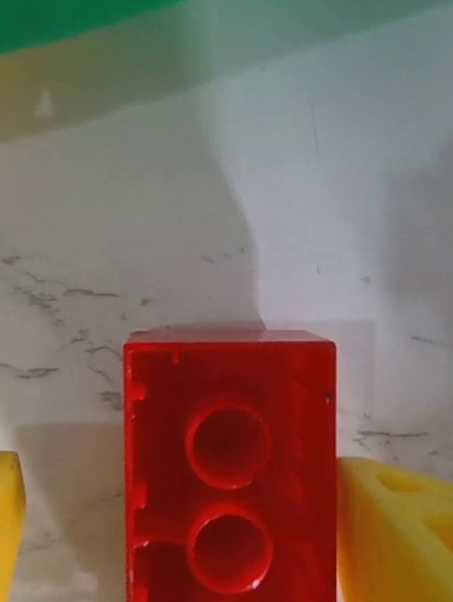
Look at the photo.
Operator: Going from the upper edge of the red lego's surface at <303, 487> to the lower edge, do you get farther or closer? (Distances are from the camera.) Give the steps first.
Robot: Normal (right, down, forward): x=0.09, y=0.10, z=-0.99
Result: farther
